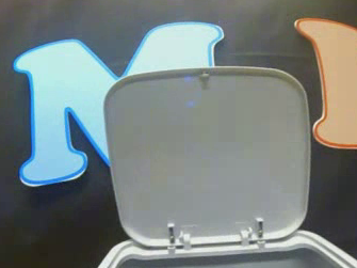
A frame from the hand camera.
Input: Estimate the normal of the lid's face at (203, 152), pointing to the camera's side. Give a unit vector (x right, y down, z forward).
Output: (-0.04, 0.02, -1.00)
